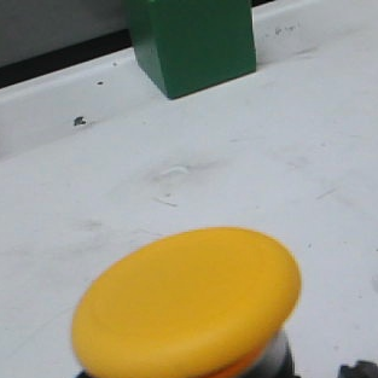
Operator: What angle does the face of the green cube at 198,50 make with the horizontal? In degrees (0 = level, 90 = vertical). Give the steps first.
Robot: Normal (right, down, forward): (0.34, 0.53, -0.77)
Up: (-0.16, -0.78, -0.60)
Result: 89 deg
